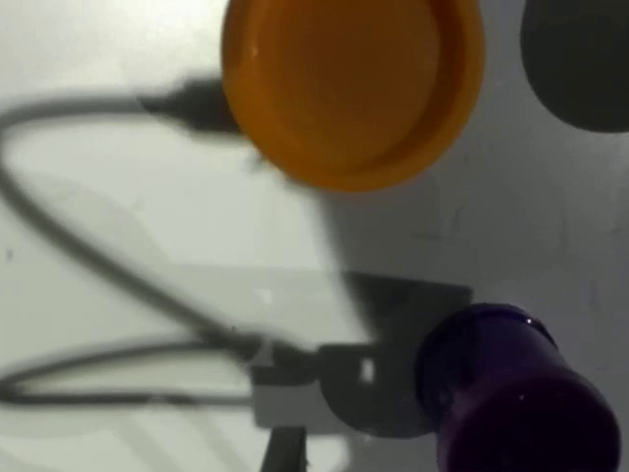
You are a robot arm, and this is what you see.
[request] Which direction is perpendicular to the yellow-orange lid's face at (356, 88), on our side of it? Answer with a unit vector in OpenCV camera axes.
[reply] (-0.01, 0.24, -0.97)
